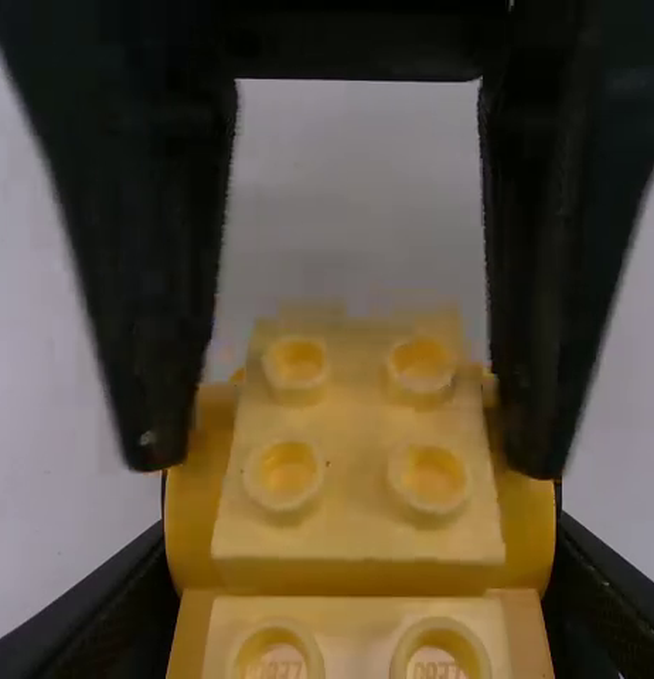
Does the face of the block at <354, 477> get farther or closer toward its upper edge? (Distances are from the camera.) farther
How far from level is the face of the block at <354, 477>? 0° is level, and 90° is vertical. 3 degrees
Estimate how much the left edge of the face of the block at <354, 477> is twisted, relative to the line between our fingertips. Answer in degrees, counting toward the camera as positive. 2
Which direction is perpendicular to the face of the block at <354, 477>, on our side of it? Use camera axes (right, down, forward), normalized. (-0.01, -0.64, -0.77)
